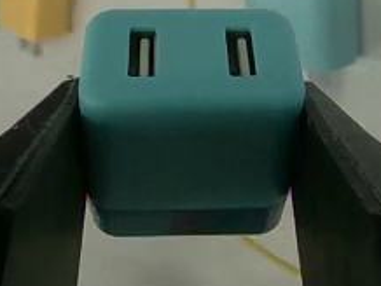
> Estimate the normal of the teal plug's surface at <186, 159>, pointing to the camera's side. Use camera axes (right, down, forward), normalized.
x=0.06, y=0.73, z=-0.68
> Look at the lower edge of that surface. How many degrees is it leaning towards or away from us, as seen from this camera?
Away by 49 degrees.
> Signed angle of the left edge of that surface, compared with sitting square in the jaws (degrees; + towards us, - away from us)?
4
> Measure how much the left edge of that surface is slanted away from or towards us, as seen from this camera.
Towards by 5 degrees.
